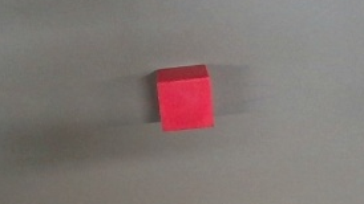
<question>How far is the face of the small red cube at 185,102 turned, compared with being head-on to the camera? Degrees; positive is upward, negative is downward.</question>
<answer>-12</answer>
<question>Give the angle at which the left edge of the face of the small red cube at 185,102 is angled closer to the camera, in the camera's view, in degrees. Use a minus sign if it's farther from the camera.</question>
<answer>3</answer>
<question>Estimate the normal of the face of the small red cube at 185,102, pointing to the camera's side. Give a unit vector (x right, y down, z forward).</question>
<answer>[0.04, 0.21, -0.98]</answer>
